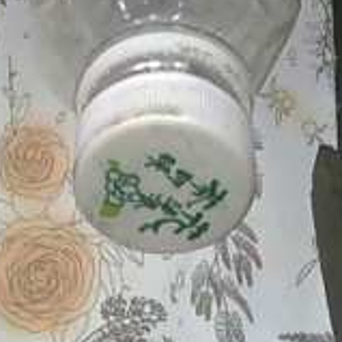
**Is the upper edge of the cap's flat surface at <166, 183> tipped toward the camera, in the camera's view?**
yes

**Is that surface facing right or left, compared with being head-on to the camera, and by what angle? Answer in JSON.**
{"direction": "left", "degrees": 1}

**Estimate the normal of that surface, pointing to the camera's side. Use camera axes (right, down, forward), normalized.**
(-0.01, 0.59, -0.80)

